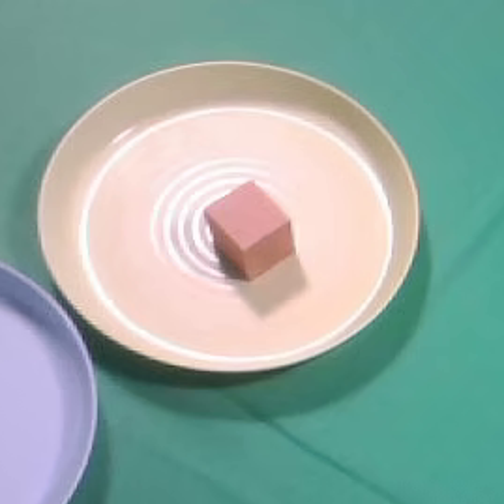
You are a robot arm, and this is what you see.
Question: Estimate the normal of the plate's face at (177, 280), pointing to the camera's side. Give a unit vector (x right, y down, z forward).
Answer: x=-0.12, y=-0.53, z=-0.84

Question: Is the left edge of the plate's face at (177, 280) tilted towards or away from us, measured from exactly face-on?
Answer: Away.

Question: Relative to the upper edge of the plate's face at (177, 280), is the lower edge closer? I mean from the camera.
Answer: Yep.

